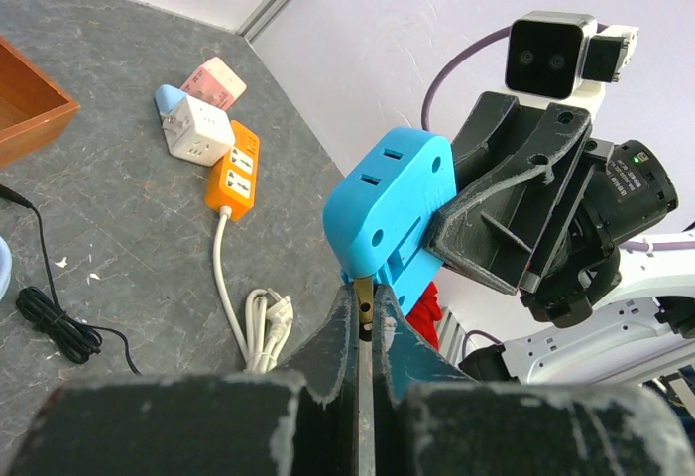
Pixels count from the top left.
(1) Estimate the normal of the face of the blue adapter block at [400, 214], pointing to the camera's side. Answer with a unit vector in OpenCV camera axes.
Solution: x=0.74, y=0.33, z=-0.59
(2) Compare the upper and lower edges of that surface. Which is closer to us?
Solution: Upper.
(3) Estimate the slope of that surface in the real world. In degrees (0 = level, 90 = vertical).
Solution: 51°.
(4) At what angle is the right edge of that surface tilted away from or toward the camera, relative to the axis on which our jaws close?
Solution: 50° away.
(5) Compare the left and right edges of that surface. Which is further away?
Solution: Right.
